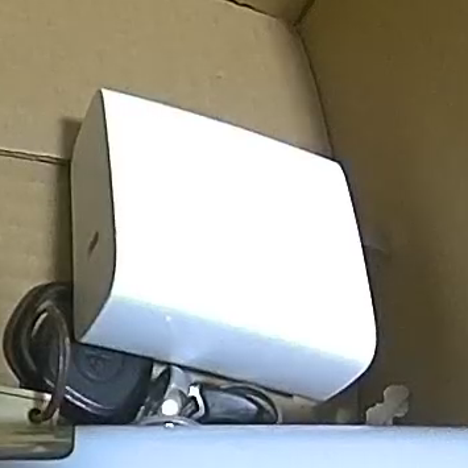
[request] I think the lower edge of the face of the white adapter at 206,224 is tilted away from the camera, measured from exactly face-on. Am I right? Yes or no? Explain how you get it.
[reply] Normal (right, down, forward): [0.31, -0.55, -0.77]
Result: no
